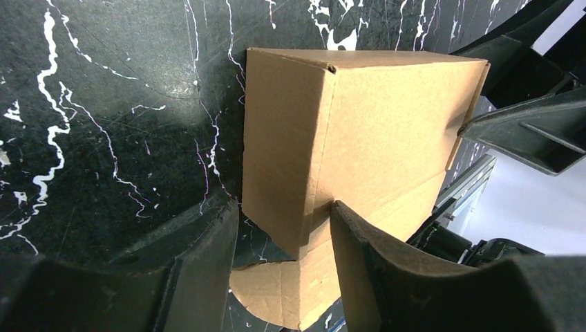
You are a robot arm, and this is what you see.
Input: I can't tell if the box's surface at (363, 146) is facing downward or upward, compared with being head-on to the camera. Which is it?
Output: down
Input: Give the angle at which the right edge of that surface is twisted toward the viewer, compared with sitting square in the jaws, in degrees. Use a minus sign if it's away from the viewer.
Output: -41
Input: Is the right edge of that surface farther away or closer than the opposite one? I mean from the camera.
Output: farther away
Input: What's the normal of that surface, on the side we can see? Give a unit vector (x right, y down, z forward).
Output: (0.67, 0.38, -0.64)
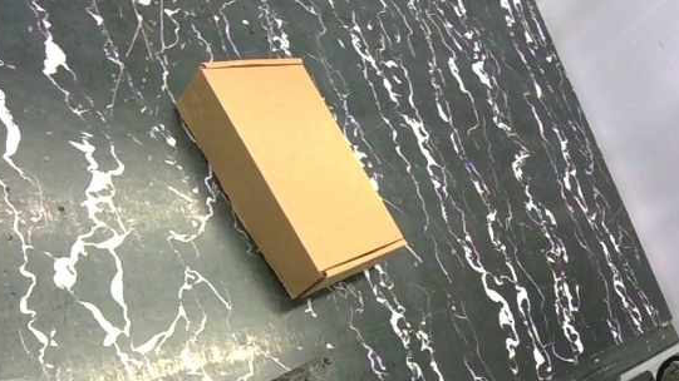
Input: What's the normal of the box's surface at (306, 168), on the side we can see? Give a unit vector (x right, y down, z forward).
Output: (0.47, -0.48, -0.74)
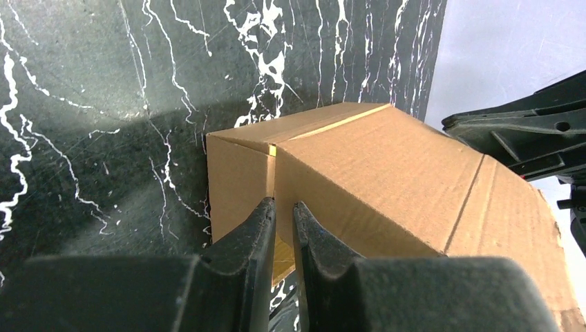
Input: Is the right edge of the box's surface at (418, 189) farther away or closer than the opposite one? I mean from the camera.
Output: farther away
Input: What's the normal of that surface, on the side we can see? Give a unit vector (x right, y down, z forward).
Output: (0.31, -0.81, -0.50)
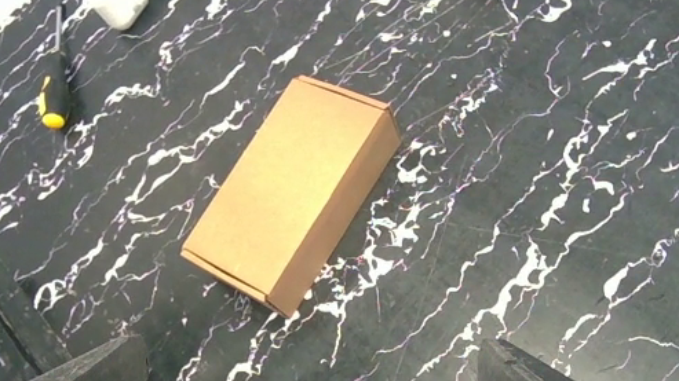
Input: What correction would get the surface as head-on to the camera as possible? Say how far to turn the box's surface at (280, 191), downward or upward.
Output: turn it down by 29 degrees
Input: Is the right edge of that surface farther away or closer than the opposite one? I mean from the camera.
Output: closer
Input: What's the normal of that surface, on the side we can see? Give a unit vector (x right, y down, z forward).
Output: (-0.28, -0.46, -0.84)
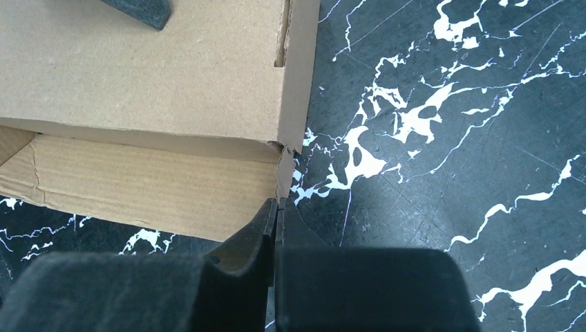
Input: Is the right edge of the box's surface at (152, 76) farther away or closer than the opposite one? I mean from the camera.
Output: closer
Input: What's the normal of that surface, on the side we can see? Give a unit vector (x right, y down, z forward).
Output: (-0.22, -0.06, -0.97)
